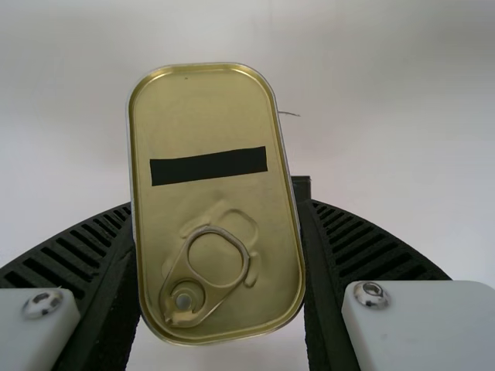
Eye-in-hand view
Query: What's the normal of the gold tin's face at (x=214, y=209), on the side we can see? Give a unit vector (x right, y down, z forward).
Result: x=0.14, y=-0.14, z=-0.98
